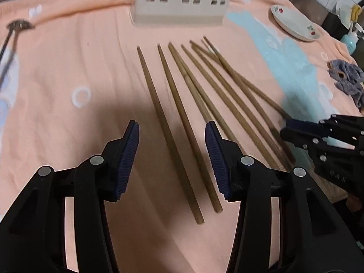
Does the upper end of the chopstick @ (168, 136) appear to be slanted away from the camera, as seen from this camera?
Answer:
Yes.
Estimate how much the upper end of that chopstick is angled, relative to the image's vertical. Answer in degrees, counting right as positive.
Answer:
-20
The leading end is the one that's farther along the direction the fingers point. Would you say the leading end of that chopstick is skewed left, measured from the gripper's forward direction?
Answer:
Yes.
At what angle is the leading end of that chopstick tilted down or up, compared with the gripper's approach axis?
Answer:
Up by 36°.
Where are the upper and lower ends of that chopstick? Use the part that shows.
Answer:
(138, 46) and (201, 223)
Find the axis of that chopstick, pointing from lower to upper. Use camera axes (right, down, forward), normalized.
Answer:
[-0.34, -0.88, 0.32]
